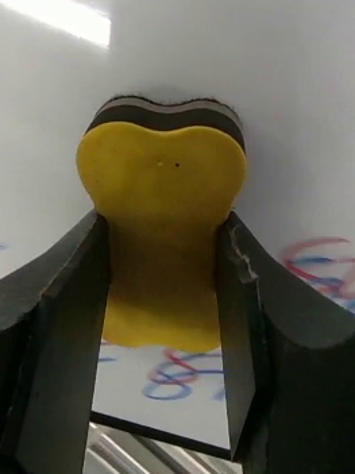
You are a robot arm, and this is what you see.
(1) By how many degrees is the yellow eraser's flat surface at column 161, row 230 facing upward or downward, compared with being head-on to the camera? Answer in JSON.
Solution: {"direction": "down", "degrees": 36}
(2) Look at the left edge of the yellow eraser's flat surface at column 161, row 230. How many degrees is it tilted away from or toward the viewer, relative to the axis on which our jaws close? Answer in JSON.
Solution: {"direction": "away", "degrees": 5}
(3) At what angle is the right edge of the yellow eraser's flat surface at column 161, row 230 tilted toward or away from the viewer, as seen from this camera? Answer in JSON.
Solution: {"direction": "toward", "degrees": 10}
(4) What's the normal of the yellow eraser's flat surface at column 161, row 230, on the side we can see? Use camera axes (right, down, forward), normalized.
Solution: x=-0.11, y=0.59, z=-0.80
